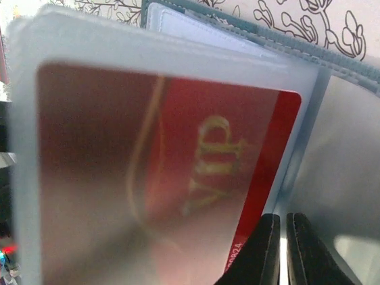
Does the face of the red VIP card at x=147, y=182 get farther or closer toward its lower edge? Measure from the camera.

Farther.

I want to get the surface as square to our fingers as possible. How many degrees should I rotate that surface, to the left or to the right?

Turn it left by 41°.

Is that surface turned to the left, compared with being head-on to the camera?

No.

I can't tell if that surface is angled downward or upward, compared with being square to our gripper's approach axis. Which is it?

Down.

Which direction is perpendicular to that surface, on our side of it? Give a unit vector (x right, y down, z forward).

x=0.41, y=0.46, z=-0.79

